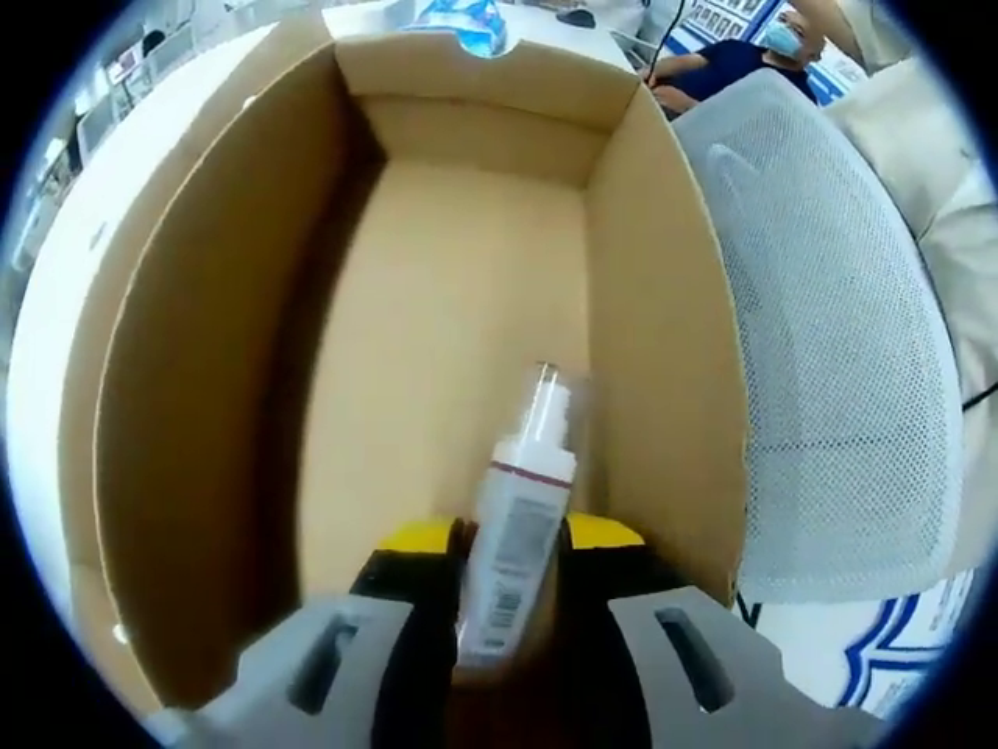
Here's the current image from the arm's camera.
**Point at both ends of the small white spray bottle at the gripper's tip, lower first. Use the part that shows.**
(477, 671) and (556, 365)

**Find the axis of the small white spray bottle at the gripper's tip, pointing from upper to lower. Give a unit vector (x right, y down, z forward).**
[-0.26, 0.87, -0.42]

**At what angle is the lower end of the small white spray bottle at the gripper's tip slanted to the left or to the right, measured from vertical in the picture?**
Left by 15 deg

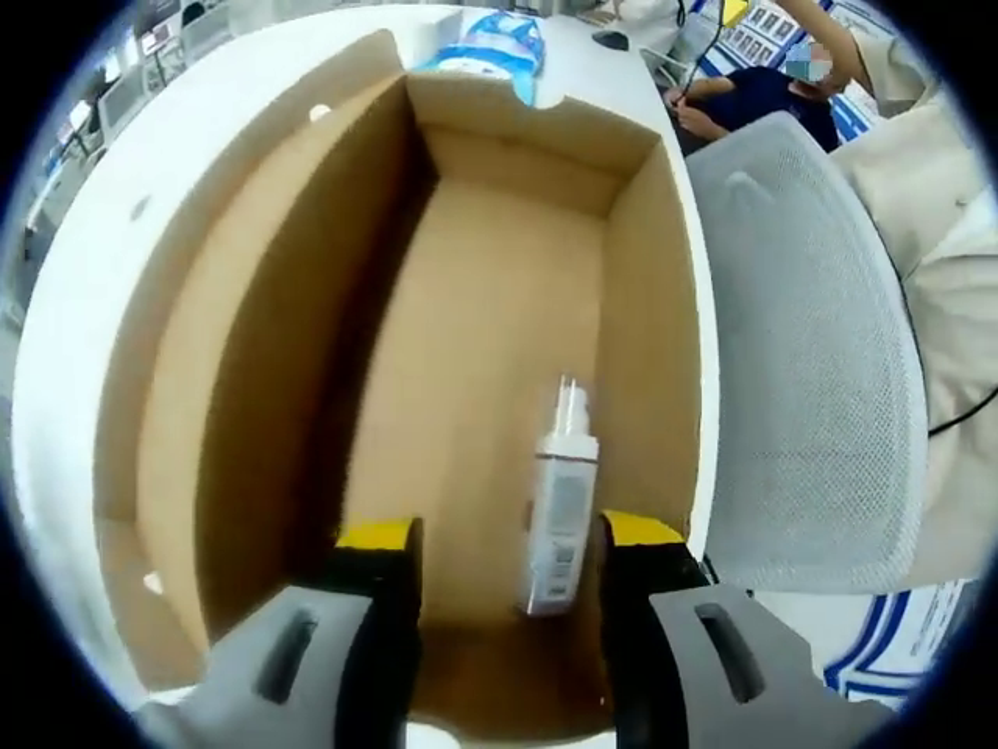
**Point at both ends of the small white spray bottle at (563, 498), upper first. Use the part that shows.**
(575, 377) and (545, 617)

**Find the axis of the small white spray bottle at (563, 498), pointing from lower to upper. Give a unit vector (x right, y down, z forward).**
[0.14, -0.94, 0.32]

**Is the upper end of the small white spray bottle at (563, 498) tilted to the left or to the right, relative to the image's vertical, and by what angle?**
Right by 7 deg

